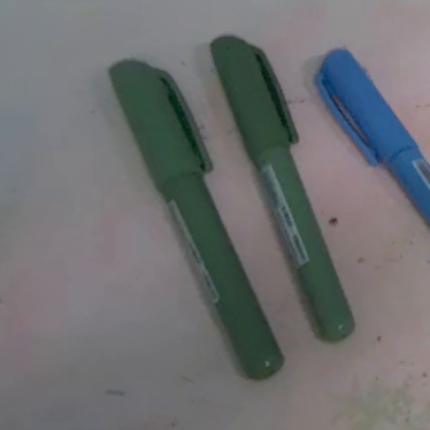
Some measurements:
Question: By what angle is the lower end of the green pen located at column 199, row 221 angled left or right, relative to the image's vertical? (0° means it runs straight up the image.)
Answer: 22° right.

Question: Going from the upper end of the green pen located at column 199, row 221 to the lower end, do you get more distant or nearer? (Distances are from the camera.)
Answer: Nearer.

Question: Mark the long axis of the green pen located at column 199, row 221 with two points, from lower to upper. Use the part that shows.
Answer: column 262, row 379 and column 134, row 57

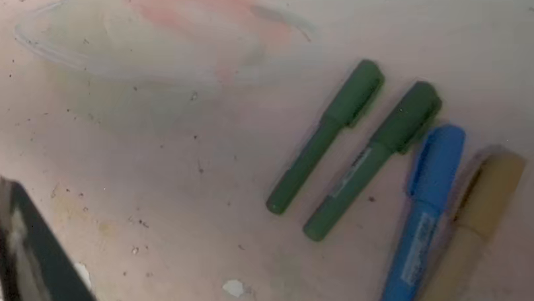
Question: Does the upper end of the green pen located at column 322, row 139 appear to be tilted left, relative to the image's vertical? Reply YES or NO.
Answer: NO

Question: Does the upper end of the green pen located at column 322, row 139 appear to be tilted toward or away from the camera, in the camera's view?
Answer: Away from the camera.

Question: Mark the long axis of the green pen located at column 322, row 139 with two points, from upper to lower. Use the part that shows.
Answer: column 377, row 64 and column 270, row 211

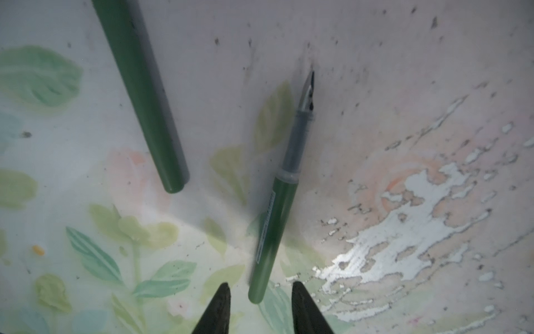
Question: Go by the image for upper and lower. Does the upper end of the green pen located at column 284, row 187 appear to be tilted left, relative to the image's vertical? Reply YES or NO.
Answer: NO

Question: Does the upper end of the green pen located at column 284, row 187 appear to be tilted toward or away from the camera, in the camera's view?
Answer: Toward the camera.

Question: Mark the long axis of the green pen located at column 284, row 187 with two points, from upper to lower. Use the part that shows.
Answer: column 315, row 70 and column 252, row 302

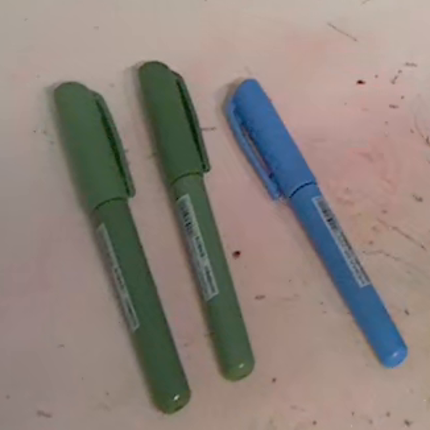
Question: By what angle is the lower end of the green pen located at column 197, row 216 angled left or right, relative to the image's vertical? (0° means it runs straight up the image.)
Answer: 14° right.

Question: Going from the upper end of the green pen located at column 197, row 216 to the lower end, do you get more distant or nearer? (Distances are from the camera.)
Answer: Nearer.

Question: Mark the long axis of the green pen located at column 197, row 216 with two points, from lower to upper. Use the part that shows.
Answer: column 239, row 379 and column 156, row 59

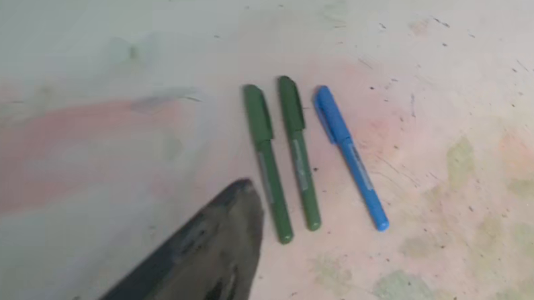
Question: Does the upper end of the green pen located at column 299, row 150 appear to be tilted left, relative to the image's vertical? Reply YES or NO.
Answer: YES

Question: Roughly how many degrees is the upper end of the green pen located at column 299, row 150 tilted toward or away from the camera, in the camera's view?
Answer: 28° away from the camera.

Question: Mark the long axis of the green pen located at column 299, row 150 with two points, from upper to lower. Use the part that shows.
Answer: column 284, row 75 and column 314, row 230

